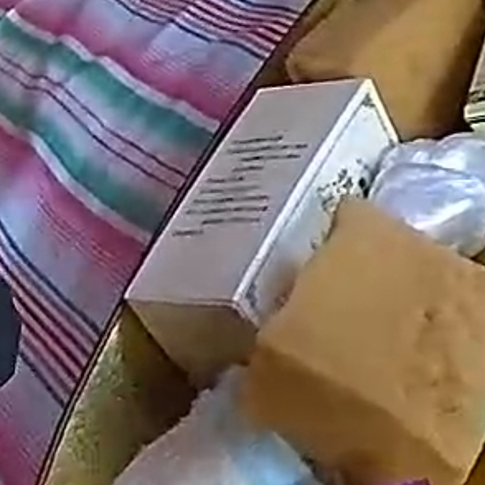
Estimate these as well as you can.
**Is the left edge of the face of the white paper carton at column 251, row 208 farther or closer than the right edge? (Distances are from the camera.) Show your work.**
Normal (right, down, forward): (-0.50, -0.69, -0.53)
Result: farther

